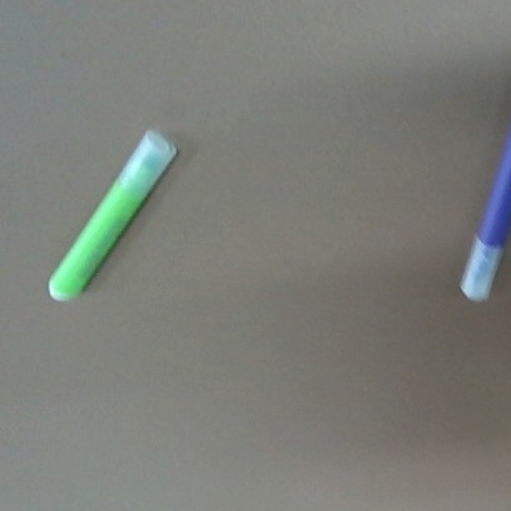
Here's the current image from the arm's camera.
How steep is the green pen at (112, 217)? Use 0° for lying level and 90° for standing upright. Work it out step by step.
Ends: lower (56, 300); upper (166, 137)
Axis, upper to lower (right, down, forward): [-0.53, 0.66, 0.53]
Up: [-0.38, 0.41, -0.83]
Result: 1°.
